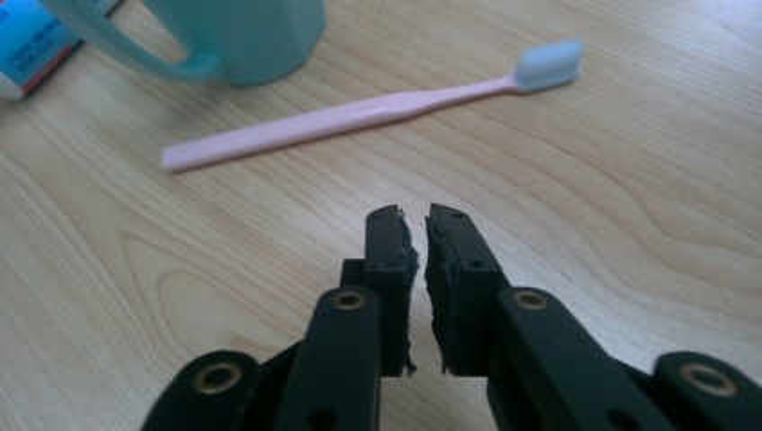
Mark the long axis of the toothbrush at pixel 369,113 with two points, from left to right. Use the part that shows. 160,159 and 585,67
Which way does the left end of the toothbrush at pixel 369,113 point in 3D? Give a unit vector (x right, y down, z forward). [-0.98, 0.21, 0.03]
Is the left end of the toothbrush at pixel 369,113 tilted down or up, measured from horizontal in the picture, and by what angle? Down by 12 degrees
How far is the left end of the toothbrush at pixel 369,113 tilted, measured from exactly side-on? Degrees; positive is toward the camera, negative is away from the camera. 0
